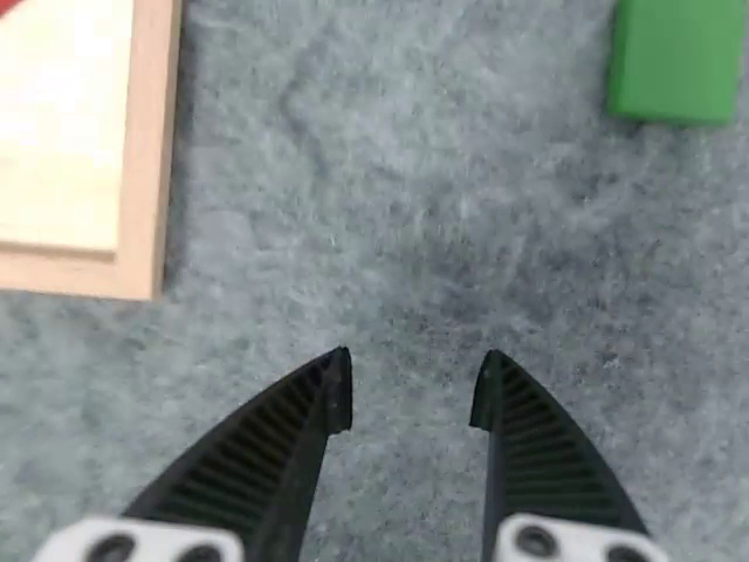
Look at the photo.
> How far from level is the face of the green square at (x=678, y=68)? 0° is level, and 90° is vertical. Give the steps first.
Normal (right, down, forward): [0.06, 0.11, -0.99]
Up: [0.09, 0.10, -0.99]
Result: 2°
